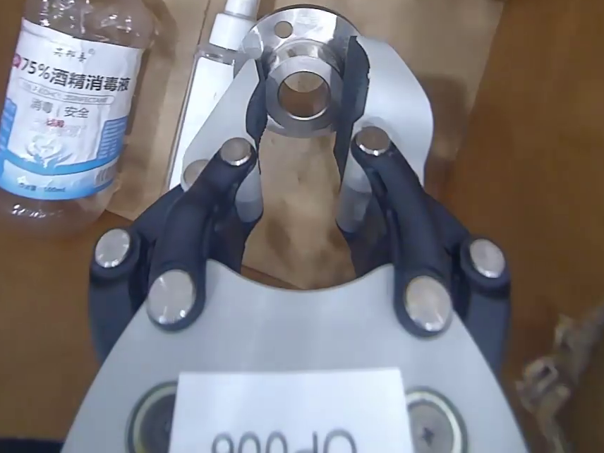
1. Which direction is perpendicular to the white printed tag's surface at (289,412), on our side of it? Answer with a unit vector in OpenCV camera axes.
(0.00, -0.49, -0.87)
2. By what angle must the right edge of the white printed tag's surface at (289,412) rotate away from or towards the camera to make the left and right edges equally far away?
turn it away from the camera by 1 degree
